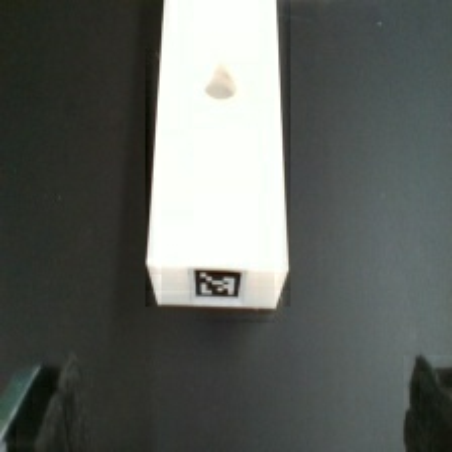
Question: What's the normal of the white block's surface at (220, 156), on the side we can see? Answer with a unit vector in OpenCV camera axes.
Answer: x=0.04, y=-0.45, z=-0.89

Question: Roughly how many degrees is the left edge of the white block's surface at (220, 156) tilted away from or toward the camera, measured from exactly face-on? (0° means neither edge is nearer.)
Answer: Toward by 2 degrees

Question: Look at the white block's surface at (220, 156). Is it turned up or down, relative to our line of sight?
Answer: Up

